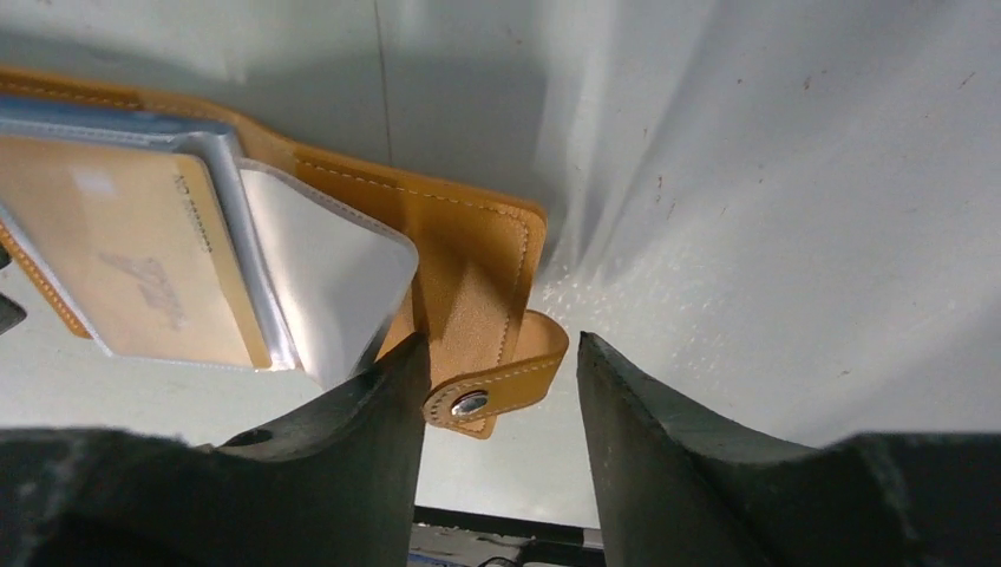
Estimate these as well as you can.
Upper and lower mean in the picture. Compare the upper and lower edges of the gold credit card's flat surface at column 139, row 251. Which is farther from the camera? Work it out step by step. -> Normal (right, down, forward): x=-0.10, y=0.70, z=-0.71
Result: Lower
